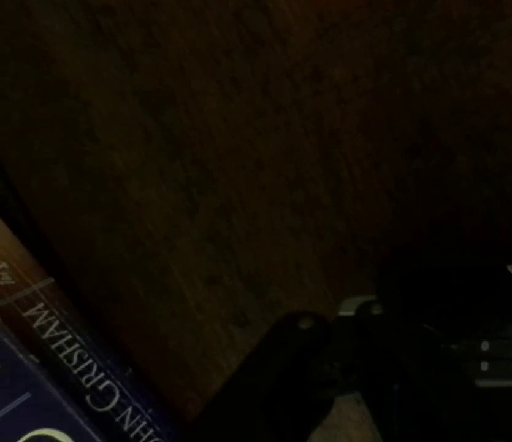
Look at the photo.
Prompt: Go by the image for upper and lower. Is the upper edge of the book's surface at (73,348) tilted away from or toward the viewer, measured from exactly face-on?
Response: away from the viewer

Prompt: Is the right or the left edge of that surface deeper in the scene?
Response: the right edge

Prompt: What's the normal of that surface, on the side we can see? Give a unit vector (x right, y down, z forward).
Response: (0.68, -0.50, -0.55)

